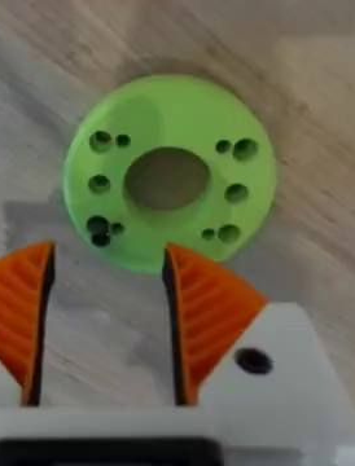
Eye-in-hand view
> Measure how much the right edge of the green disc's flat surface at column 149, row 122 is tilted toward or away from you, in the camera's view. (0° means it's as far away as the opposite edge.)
0 degrees
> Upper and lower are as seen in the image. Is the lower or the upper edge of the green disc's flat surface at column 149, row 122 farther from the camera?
lower
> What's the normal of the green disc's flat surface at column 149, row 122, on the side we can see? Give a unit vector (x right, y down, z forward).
[0.04, 0.45, -0.89]
